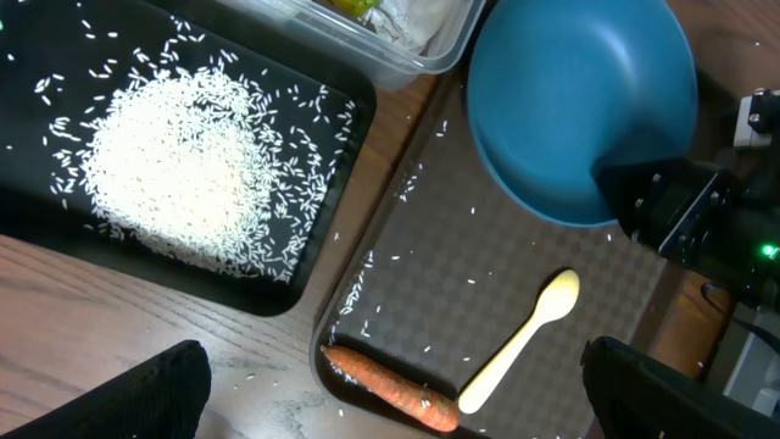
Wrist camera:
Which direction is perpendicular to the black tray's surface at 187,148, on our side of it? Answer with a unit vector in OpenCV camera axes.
x=0.20, y=0.06, z=-0.98

